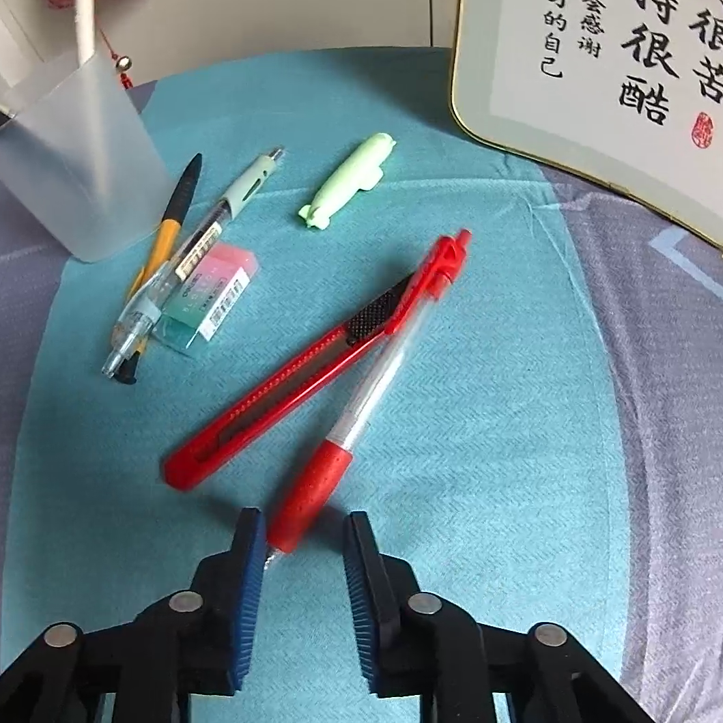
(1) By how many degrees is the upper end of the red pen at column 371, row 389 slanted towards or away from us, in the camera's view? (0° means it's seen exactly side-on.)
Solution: 22° away.
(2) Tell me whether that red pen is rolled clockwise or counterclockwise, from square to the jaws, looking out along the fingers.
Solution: CW.
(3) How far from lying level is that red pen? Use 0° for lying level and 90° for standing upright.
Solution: 0°.
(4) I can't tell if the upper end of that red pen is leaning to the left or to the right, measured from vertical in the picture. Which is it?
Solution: Right.
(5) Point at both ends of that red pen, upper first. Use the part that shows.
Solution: column 460, row 226 and column 277, row 549
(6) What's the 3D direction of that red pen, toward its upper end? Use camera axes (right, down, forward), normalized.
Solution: [0.48, -0.81, 0.34]
